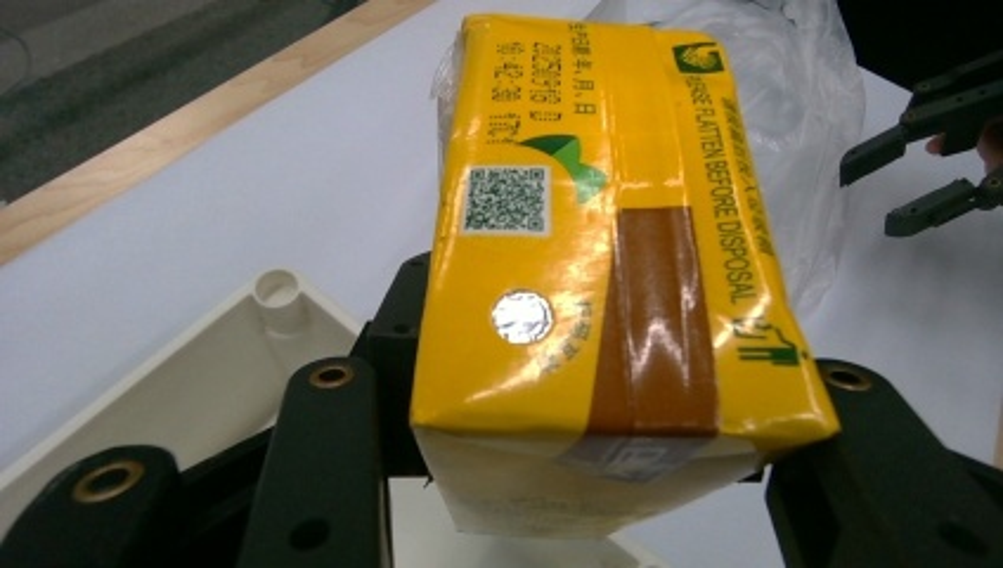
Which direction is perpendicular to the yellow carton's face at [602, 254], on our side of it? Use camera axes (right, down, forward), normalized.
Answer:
[0.03, -0.46, -0.89]
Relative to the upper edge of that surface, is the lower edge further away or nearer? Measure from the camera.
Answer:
Nearer.
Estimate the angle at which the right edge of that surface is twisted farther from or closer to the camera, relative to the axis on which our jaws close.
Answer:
Farther from the camera by 2 degrees.
